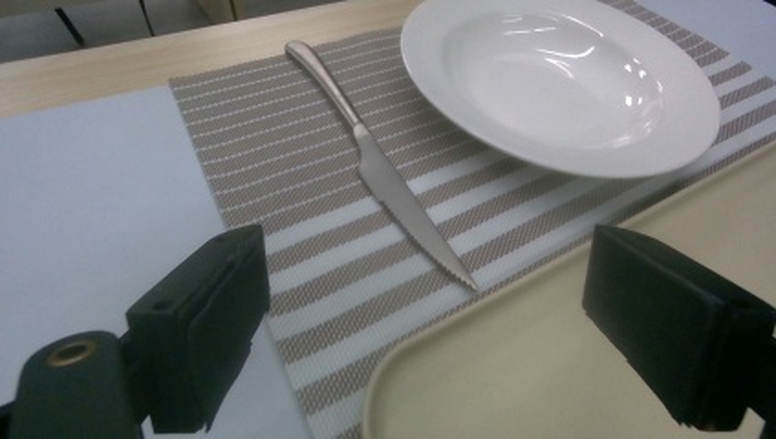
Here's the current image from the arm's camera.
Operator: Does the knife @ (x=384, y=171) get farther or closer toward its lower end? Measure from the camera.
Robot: Closer.
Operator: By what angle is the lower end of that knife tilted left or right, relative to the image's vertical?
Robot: 33° right.
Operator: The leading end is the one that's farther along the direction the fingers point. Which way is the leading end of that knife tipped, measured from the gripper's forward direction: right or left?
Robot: Left.
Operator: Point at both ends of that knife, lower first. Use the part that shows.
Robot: (x=465, y=297) and (x=297, y=36)
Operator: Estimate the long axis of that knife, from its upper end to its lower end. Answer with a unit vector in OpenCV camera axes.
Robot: [0.46, 0.76, -0.46]
